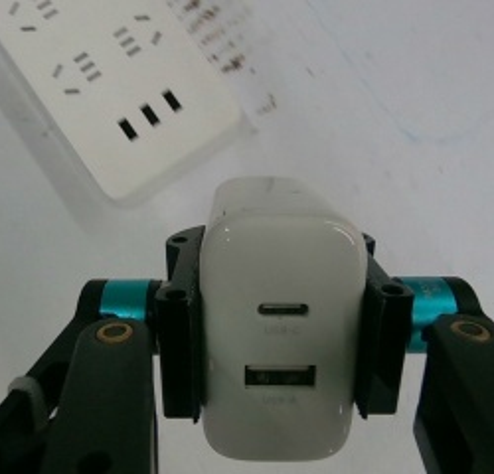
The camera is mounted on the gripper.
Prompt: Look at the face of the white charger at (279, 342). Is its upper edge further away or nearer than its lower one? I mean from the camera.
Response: Nearer.

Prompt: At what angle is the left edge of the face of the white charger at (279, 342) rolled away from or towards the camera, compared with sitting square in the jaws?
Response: Away by 2 deg.

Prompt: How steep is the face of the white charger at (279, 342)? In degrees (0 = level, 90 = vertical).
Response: 19 deg.

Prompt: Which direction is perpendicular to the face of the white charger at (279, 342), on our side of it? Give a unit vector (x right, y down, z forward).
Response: (0.03, 0.25, -0.97)

